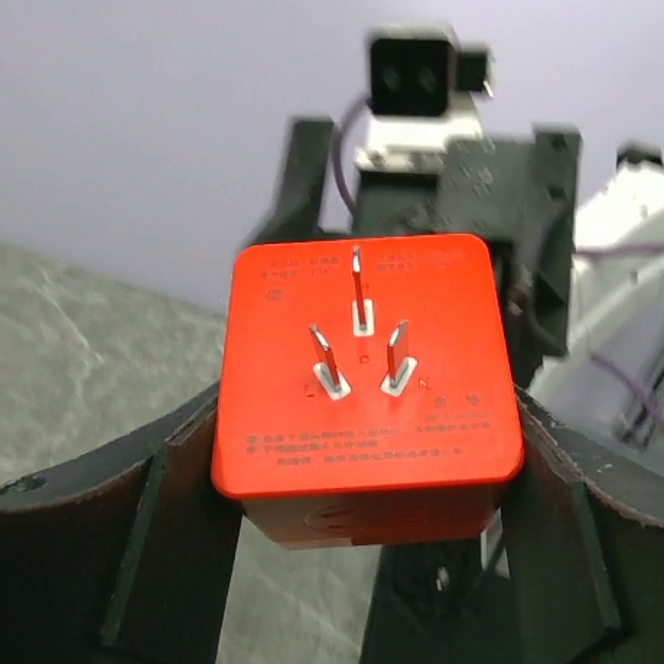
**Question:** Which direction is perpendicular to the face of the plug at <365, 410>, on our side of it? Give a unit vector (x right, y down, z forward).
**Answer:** (-0.12, -0.49, -0.87)

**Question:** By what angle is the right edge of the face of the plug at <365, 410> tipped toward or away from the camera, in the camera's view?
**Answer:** 4° toward the camera

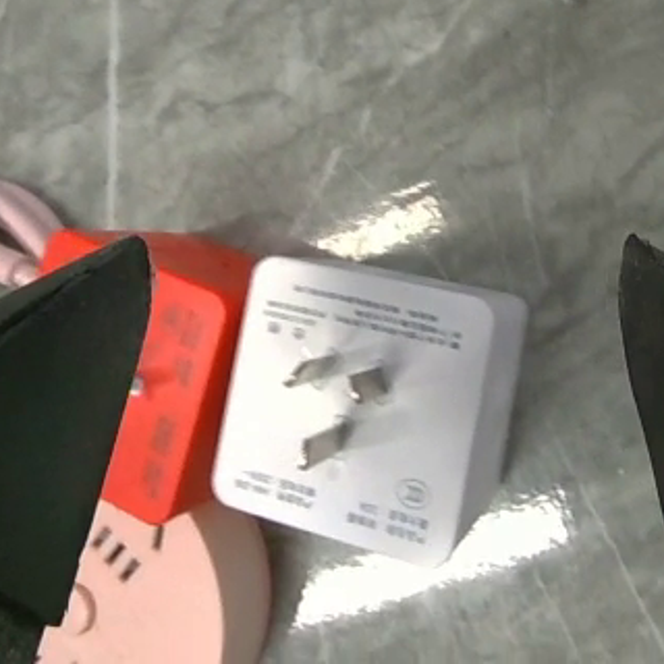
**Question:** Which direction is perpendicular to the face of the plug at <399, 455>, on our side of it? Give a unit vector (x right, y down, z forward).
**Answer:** (-0.35, 0.07, -0.93)

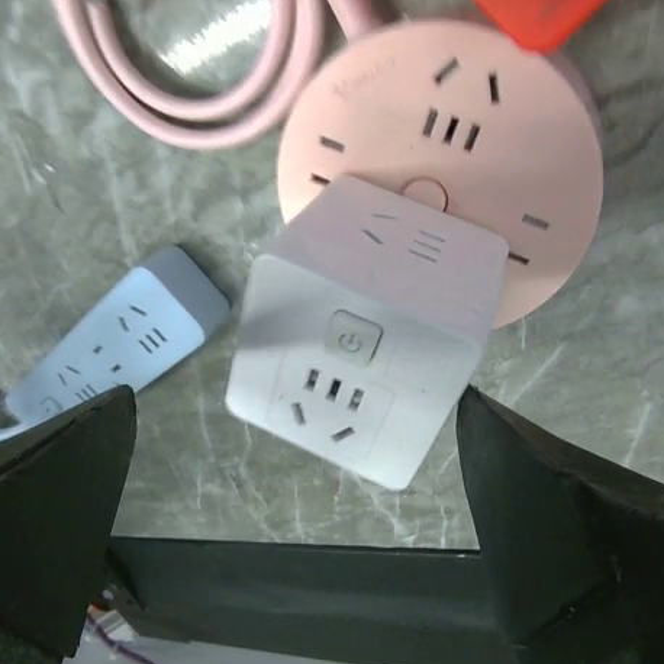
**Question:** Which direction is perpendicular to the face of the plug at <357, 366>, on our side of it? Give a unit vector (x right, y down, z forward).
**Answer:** (-0.33, 0.53, -0.78)

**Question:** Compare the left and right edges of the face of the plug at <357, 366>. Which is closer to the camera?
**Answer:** the right edge

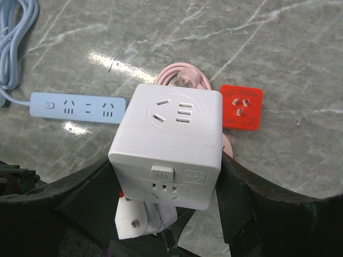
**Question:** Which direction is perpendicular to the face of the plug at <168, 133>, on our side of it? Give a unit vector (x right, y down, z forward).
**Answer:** (-0.02, -0.64, -0.77)

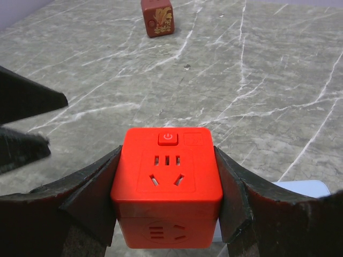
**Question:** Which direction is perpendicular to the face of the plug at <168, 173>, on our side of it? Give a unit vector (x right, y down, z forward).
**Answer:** (-0.02, -0.76, -0.64)

